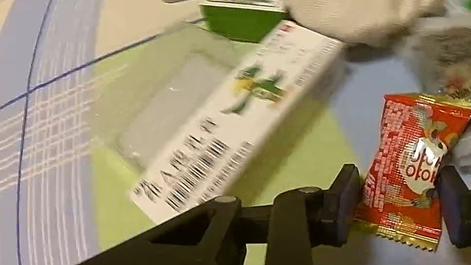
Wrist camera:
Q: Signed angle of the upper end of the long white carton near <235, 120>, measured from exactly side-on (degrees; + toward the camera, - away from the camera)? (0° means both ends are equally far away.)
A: -16
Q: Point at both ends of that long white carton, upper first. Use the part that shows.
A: <325, 25> and <152, 219>
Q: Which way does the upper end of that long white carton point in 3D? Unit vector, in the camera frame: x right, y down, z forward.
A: x=0.66, y=-0.72, z=0.23
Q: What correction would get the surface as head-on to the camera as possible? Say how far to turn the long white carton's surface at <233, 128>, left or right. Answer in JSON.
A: {"turn": "right", "degrees": 20}
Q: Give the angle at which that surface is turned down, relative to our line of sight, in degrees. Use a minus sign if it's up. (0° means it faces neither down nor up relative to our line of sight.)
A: -33
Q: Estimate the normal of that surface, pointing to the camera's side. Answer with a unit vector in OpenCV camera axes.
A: x=-0.29, y=-0.51, z=-0.81
